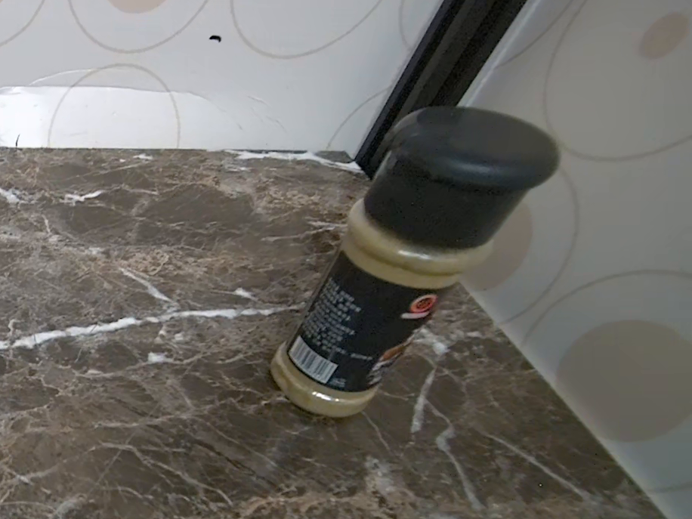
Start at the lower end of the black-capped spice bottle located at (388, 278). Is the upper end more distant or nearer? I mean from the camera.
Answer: nearer
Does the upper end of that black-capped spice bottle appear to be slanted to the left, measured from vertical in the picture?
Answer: no
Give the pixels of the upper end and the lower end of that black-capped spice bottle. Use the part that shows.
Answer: (496, 112) and (304, 408)
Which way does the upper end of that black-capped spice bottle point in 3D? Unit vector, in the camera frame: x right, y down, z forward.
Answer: x=0.36, y=-0.80, z=-0.48
